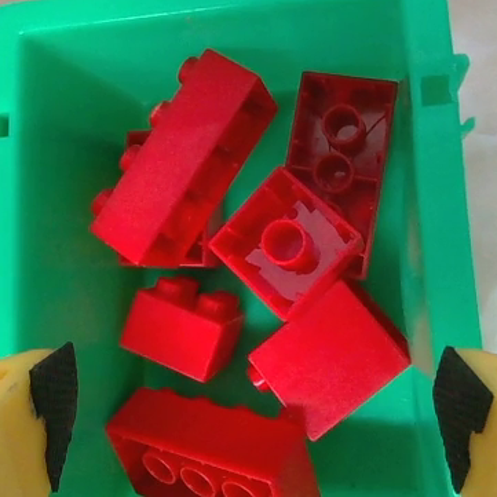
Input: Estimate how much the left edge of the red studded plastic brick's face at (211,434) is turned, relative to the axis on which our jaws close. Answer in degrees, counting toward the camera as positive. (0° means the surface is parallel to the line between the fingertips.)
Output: -12
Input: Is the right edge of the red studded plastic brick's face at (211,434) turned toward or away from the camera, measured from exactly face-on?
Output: toward
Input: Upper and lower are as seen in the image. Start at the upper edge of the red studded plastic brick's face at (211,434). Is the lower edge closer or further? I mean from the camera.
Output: closer
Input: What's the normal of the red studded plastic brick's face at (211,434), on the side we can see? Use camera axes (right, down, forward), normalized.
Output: x=-0.22, y=-0.85, z=-0.49
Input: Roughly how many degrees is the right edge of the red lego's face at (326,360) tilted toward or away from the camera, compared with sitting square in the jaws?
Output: toward by 15 degrees
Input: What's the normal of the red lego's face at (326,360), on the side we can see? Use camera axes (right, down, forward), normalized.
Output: x=-0.25, y=0.04, z=-0.97
